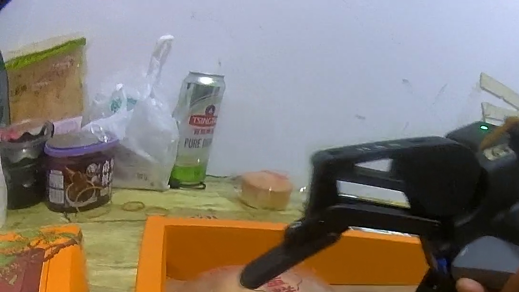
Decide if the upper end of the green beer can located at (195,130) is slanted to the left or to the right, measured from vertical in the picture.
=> Right.
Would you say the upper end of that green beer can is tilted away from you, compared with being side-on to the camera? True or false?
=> False.
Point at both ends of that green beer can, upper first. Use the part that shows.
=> (206,73) and (189,188)
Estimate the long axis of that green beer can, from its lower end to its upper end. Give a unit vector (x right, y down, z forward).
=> x=0.14, y=-0.97, z=-0.18
